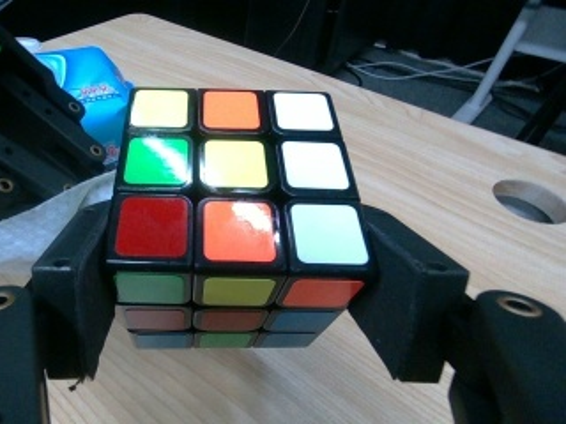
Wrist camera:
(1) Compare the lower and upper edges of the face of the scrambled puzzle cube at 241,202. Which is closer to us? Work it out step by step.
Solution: Normal (right, down, forward): [0.24, -0.52, -0.82]
Result: Lower.
